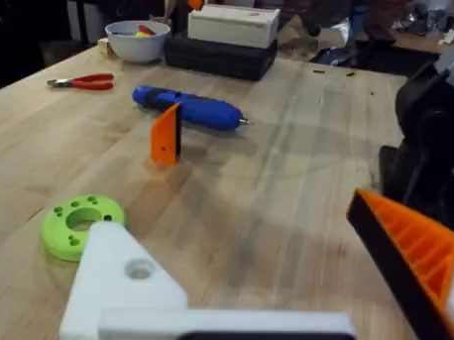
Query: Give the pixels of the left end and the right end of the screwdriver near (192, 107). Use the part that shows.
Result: (134, 89) and (249, 124)
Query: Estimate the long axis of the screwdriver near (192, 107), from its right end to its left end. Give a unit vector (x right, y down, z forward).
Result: x=-0.87, y=-0.33, z=0.36
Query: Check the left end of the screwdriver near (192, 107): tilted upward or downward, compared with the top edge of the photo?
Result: Upward.
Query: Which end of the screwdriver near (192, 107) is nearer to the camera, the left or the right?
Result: The right end.
